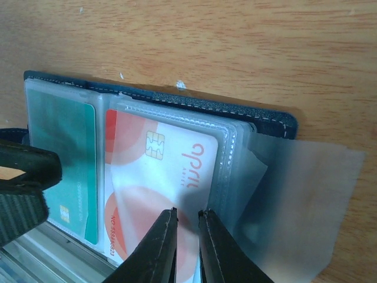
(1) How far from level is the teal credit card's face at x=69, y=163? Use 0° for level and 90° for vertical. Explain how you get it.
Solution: Normal (right, down, forward): [-0.46, 0.22, -0.86]
Up: [-0.48, 0.22, -0.85]
Result: 1 degree.
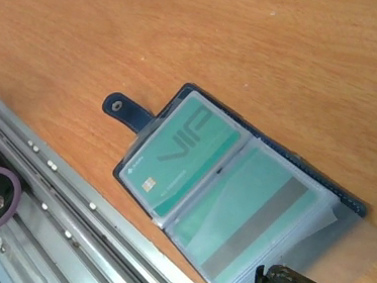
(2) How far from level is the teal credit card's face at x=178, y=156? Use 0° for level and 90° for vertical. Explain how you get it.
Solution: Normal (right, down, forward): [-0.40, -0.29, -0.87]
Up: [-0.39, -0.31, -0.86]
Result: 1 degree.
